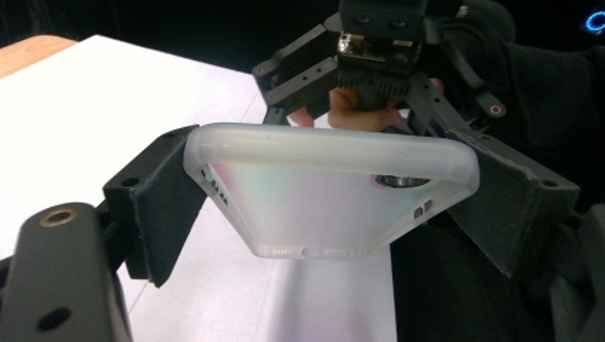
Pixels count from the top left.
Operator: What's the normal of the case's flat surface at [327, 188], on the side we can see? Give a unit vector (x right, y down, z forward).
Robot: [-0.03, 0.84, -0.55]
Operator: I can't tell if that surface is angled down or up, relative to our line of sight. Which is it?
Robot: down
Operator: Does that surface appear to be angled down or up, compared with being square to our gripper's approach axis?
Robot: down
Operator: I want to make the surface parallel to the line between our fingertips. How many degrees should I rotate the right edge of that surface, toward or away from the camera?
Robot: turn it 2° away from the camera
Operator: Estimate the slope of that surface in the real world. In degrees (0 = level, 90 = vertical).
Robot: 75°
